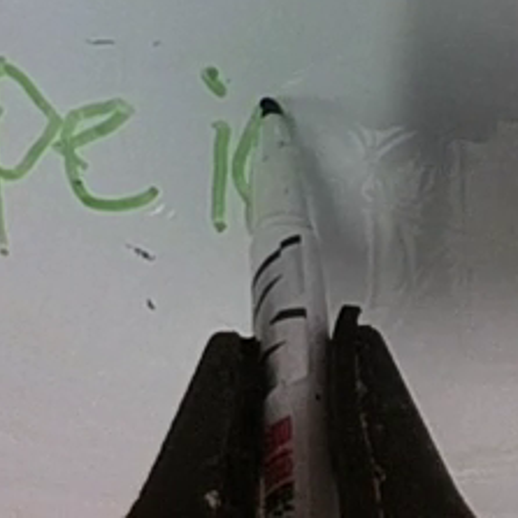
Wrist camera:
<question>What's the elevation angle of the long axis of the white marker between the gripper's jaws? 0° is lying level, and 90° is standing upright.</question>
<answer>36 deg</answer>
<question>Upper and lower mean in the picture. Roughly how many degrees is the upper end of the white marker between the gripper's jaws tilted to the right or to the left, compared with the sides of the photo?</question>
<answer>3 deg left</answer>
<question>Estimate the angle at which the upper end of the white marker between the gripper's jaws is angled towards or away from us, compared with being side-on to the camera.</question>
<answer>58 deg away</answer>
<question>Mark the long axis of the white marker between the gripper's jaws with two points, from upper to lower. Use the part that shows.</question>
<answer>(278, 98) and (303, 517)</answer>
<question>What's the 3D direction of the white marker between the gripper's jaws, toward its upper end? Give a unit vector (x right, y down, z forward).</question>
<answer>x=0.00, y=-0.56, z=0.83</answer>
